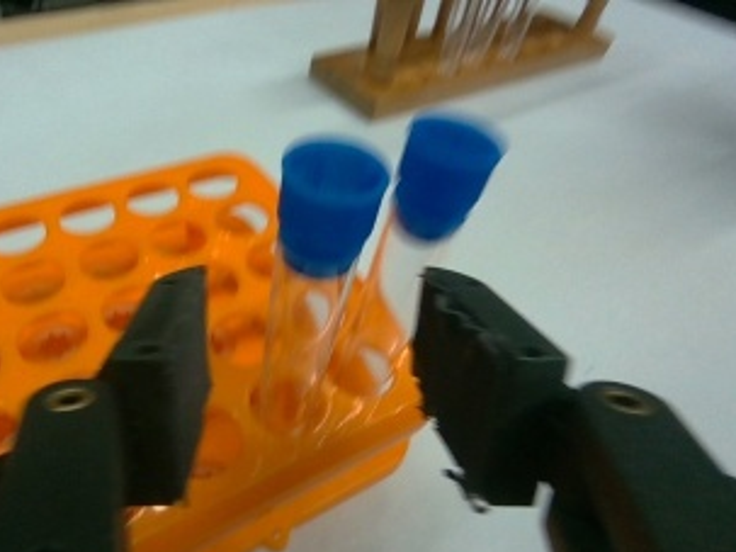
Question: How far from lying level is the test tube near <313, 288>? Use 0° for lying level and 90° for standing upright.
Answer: 88°

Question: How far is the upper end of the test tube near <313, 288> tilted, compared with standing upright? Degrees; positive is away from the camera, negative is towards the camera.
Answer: -1

